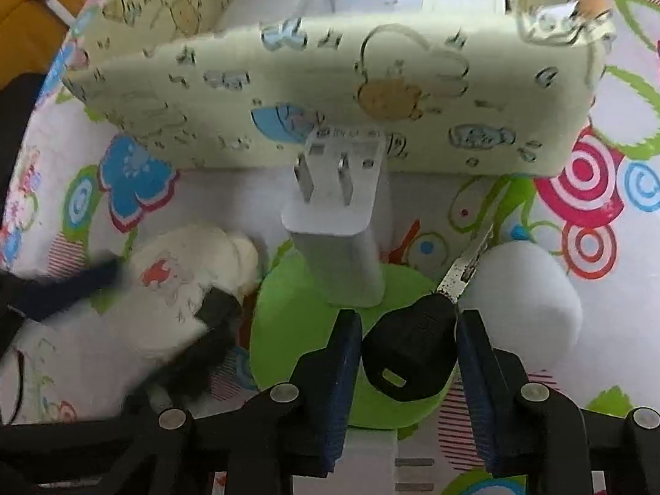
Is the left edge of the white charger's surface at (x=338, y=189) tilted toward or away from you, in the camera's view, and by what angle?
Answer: 13 degrees away from me
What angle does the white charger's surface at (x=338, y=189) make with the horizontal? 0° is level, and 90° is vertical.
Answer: 16 degrees
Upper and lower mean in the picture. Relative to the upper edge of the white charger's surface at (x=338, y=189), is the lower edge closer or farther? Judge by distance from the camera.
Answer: closer
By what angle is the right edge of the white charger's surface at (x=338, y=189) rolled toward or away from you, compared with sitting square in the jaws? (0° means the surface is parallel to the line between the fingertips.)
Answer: 2 degrees toward me
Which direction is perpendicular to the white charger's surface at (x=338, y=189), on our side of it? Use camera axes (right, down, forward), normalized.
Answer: (-0.21, -0.44, -0.87)
